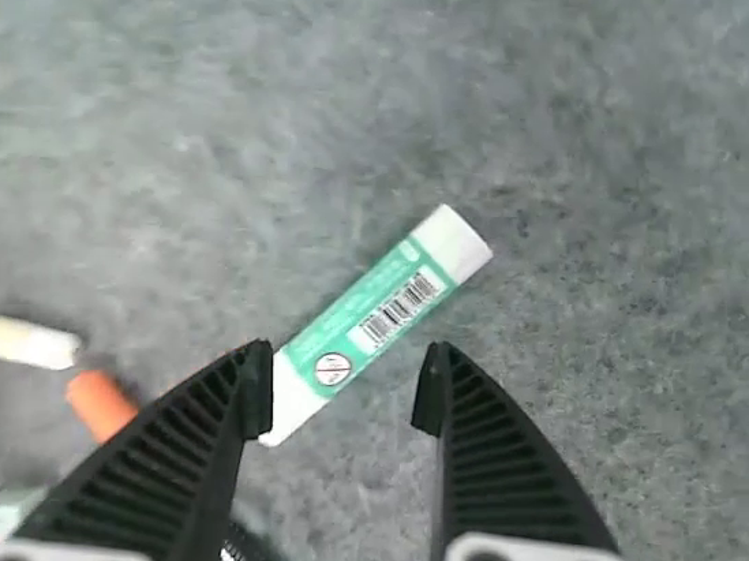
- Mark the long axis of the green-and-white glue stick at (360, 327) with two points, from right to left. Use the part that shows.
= (466, 223) and (251, 432)
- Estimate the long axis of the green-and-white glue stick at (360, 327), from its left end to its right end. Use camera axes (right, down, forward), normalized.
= x=0.71, y=-0.70, z=-0.05
